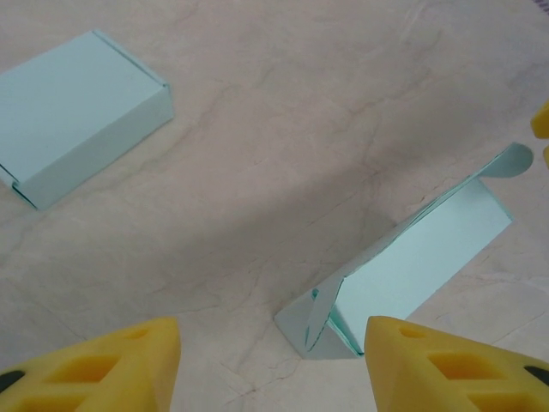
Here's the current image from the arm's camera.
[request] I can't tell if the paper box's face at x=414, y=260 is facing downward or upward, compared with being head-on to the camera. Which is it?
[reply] Up.
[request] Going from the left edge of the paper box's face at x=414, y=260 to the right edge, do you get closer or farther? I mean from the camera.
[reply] Farther.
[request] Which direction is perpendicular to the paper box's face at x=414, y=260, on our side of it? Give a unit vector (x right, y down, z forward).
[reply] [0.23, -0.36, -0.91]
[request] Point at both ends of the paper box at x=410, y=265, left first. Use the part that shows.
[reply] x=298, y=357 and x=539, y=156
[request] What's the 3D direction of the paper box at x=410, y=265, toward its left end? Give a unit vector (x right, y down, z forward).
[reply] [-0.79, 0.46, -0.39]
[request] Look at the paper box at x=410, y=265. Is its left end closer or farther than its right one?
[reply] Closer.
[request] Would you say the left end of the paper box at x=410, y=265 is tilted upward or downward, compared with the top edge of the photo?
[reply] Down.
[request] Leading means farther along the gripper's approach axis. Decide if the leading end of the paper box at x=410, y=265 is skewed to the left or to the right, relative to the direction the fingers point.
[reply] Right.
